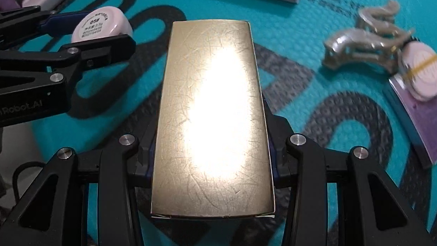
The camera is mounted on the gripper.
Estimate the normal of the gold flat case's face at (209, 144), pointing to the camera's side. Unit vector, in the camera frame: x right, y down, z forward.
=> (0.02, -0.37, -0.93)
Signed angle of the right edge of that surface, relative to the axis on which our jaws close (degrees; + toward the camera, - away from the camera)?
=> 1
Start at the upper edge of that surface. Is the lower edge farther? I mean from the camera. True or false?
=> false
